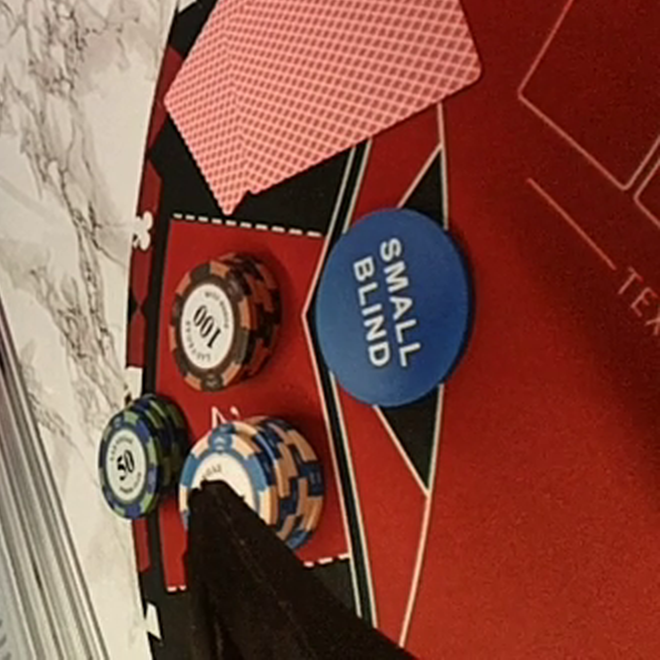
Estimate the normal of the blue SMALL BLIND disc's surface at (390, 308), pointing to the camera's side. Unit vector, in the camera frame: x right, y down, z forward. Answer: [-0.65, -0.01, -0.76]
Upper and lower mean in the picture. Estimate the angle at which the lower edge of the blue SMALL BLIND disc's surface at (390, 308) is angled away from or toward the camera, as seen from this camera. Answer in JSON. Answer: {"direction": "toward", "degrees": 1}
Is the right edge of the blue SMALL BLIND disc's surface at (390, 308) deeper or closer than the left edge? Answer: closer
